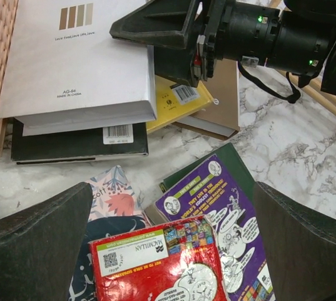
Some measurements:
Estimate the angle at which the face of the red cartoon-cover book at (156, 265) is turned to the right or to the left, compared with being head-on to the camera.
17 degrees right
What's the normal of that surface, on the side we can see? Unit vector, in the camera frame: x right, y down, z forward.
x=0.33, y=-0.30, z=-0.90
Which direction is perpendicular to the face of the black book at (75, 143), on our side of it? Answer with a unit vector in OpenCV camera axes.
x=0.10, y=-0.32, z=-0.94
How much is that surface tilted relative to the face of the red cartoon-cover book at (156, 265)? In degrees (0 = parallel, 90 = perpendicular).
13 degrees
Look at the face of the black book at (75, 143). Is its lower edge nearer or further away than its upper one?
nearer
